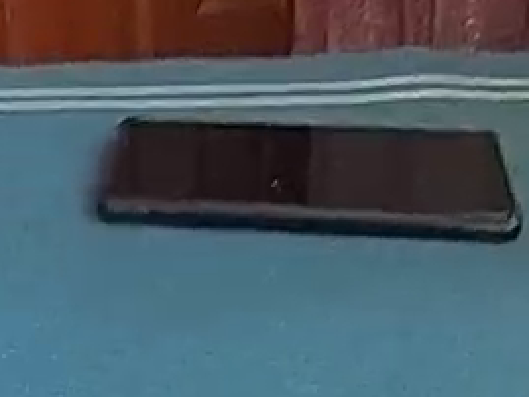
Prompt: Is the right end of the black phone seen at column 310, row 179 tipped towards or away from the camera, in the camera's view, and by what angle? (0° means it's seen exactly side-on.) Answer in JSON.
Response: {"direction": "away", "degrees": 2}

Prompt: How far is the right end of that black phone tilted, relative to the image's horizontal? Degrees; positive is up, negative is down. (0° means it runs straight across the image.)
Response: -3

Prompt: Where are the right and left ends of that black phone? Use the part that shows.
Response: column 522, row 190 and column 96, row 168

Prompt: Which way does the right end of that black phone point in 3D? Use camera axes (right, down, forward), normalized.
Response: [1.00, 0.05, -0.01]

